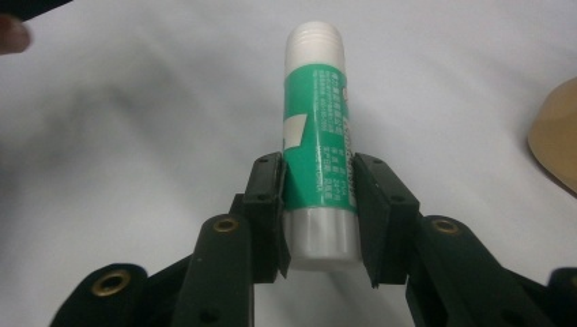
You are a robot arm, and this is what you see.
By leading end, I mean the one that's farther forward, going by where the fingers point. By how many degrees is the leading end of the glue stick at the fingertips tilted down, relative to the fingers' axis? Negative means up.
-46
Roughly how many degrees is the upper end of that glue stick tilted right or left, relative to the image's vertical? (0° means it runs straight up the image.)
2° left
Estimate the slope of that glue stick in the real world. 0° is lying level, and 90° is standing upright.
3°
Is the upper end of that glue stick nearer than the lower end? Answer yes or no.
No
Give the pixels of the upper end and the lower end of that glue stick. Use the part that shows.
x=313, y=22 and x=323, y=270
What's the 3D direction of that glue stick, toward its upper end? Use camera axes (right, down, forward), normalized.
x=0.01, y=-0.90, z=0.44
